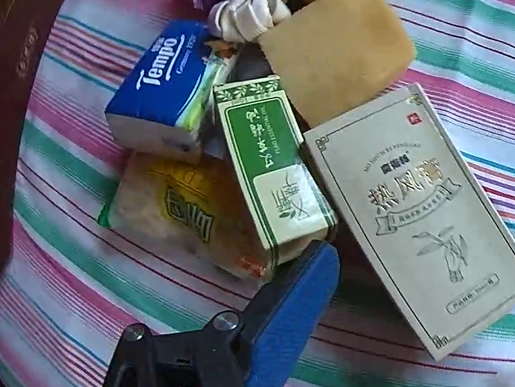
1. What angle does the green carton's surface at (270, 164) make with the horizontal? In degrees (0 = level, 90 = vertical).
22 degrees.
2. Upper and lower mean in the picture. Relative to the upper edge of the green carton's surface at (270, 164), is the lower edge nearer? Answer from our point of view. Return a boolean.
True
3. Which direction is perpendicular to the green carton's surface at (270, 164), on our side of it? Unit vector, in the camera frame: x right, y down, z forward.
(0.01, -0.41, -0.91)
